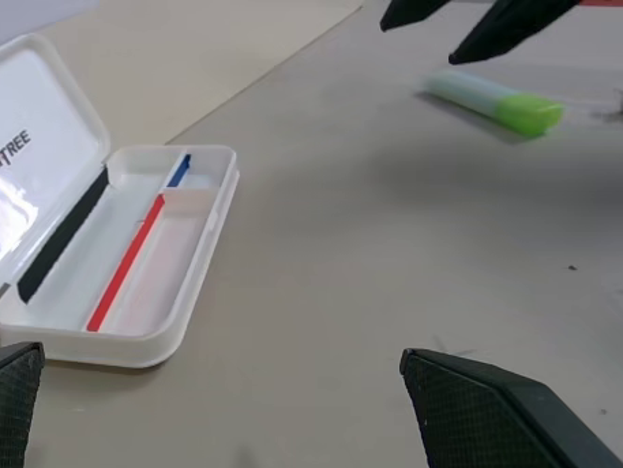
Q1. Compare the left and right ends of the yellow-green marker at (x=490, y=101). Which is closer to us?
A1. the right end

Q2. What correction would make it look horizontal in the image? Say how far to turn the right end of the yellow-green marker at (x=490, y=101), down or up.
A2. turn it 20° up

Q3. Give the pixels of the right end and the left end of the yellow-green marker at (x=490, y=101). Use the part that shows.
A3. (x=556, y=125) and (x=428, y=78)

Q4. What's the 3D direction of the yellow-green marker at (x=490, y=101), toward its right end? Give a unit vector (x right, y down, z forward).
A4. [0.48, 0.46, -0.74]

